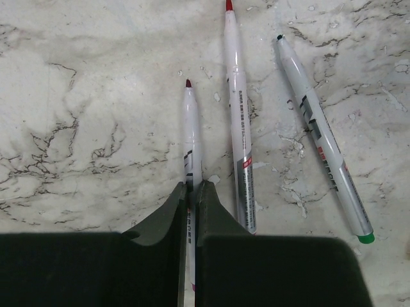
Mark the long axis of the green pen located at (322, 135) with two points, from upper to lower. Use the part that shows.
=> (278, 35) and (369, 243)
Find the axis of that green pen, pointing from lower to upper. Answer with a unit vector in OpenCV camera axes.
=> (-0.47, -0.86, -0.17)
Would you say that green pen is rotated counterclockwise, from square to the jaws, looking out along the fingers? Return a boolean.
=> true
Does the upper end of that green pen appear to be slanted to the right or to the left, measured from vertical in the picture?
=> to the left
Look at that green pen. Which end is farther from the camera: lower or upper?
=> the lower end
